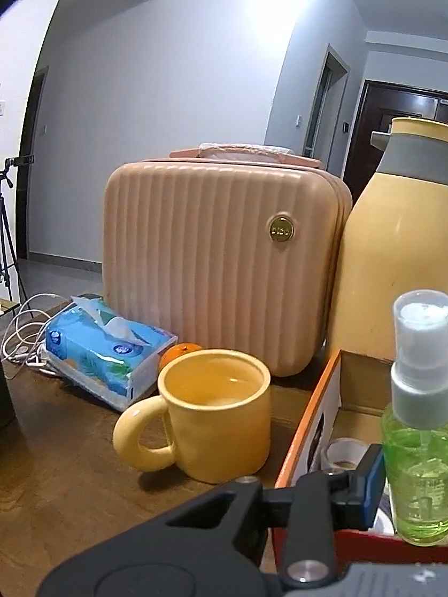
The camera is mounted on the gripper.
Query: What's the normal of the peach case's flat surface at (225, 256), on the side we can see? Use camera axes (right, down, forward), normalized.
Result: x=-0.44, y=0.28, z=-0.85
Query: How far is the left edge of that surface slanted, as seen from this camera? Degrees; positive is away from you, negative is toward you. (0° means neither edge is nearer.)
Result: 27
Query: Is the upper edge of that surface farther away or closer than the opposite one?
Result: Closer.
